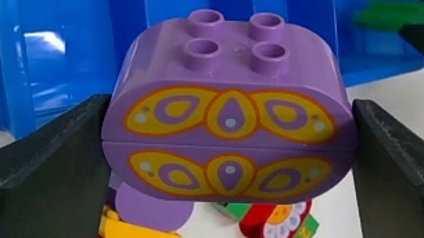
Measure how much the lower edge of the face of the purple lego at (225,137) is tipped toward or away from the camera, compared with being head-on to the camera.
38 degrees away from the camera
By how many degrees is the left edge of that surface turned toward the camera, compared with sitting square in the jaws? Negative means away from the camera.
2
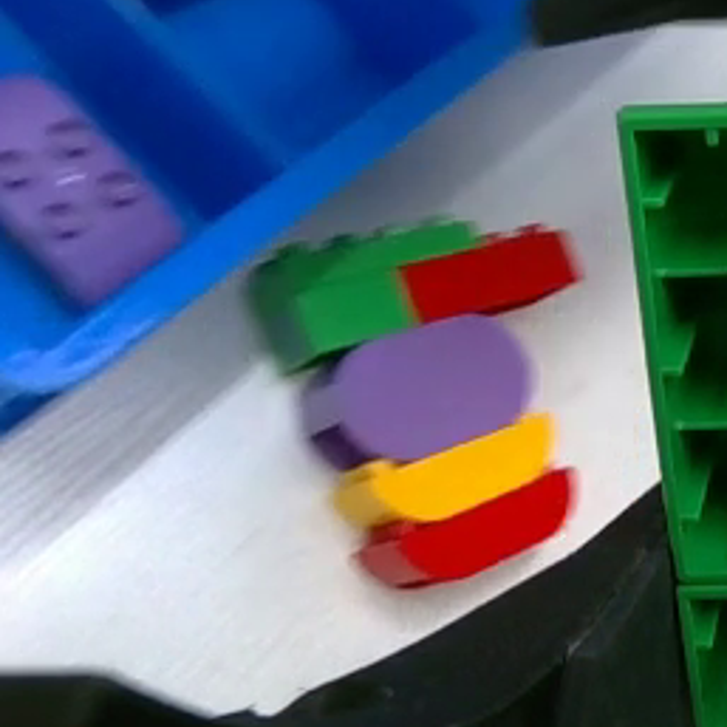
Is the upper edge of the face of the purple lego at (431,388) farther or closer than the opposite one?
farther
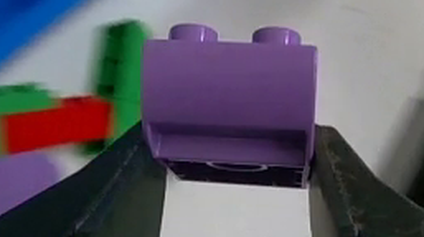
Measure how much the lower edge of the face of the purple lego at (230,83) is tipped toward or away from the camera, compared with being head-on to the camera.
3 degrees away from the camera
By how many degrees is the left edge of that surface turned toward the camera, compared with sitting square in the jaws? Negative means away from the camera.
-5
